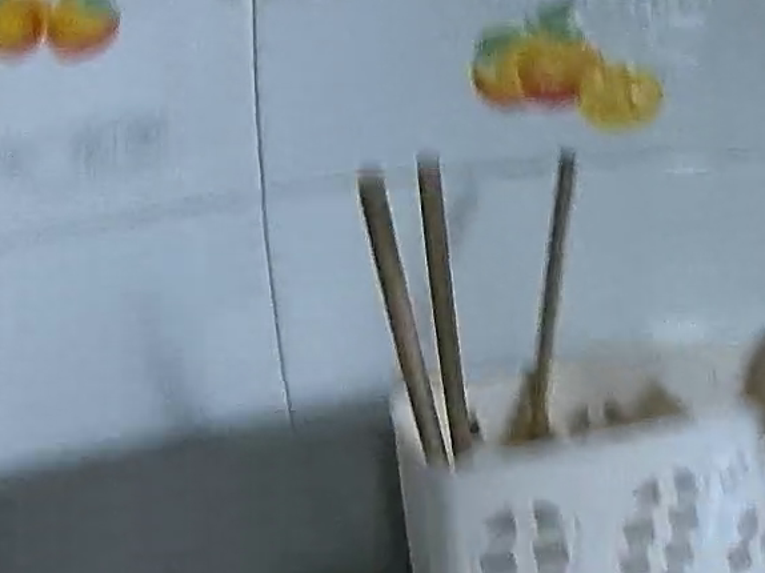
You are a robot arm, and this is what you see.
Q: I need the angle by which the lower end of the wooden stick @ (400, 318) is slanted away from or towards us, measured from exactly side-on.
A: 29 degrees away
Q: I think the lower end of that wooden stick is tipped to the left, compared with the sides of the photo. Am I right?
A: No
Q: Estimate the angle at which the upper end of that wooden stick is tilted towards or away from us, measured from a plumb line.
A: 7 degrees towards
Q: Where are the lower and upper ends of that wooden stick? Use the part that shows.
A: (437, 466) and (368, 170)
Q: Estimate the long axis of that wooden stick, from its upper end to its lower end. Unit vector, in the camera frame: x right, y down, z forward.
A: (0.22, 0.88, 0.43)
